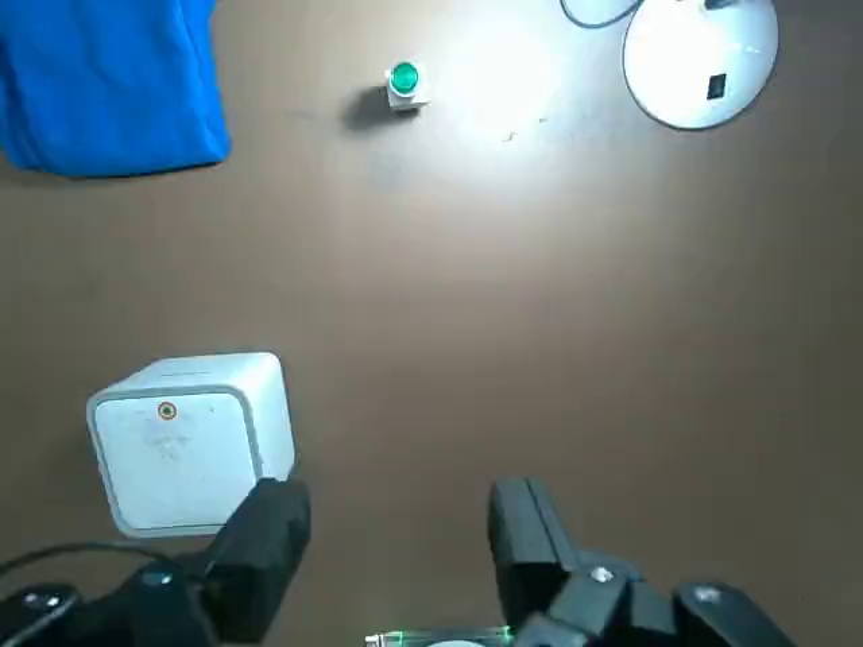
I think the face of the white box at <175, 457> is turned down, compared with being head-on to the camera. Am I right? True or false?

true

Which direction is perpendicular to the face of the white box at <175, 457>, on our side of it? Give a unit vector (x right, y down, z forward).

[-0.01, 0.26, -0.97]

